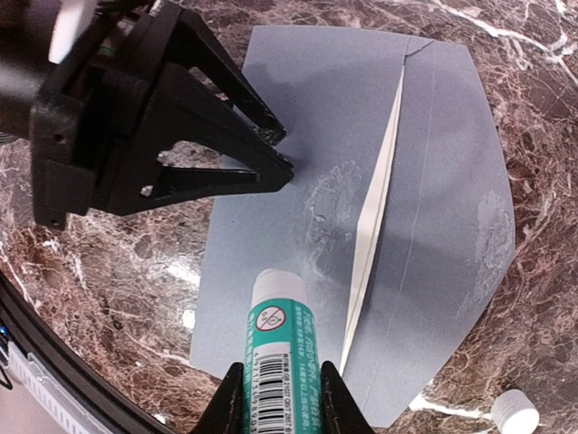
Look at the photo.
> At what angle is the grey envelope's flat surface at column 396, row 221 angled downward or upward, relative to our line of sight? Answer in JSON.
{"direction": "up", "degrees": 1}
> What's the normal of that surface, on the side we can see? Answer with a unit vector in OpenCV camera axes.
(-0.26, -0.02, -0.96)
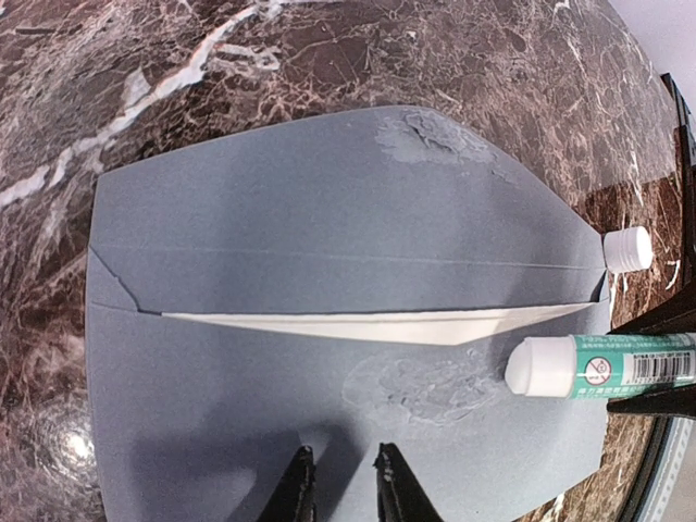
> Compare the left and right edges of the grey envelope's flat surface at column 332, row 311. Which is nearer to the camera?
left
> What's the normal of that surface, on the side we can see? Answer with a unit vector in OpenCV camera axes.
(0.39, -0.14, -0.91)
